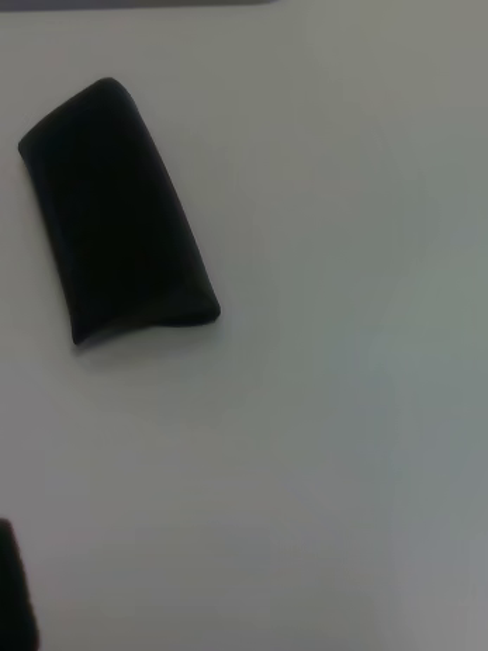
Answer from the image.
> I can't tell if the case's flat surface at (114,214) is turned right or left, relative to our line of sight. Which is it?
Left.
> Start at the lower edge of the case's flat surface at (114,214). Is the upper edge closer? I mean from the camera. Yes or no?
No.
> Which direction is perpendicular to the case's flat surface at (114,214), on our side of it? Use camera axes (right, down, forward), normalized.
[-0.50, -0.34, -0.80]
